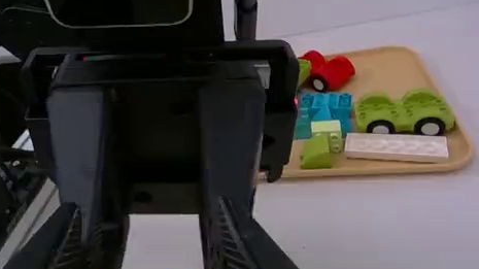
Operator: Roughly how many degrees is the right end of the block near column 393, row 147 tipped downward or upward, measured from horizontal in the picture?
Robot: 2 degrees down.
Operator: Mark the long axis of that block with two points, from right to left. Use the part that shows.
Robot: column 448, row 150 and column 345, row 145
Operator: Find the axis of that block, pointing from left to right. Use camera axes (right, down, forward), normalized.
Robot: [0.95, 0.02, -0.32]
